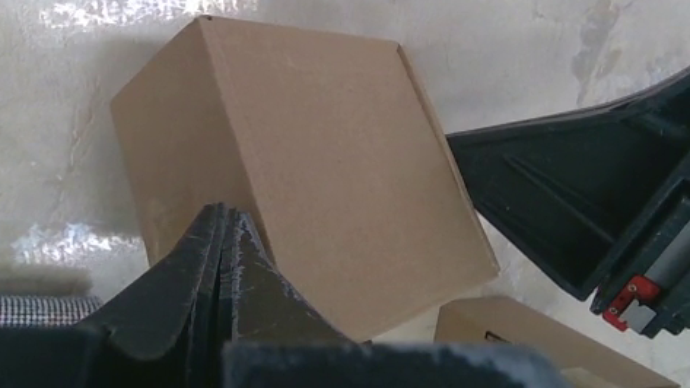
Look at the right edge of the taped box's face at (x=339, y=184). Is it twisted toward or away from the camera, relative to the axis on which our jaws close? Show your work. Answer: Normal (right, down, forward): [0.70, -0.34, -0.63]
Line between the fingertips: [0.99, -0.01, 0.16]
Result: away from the camera
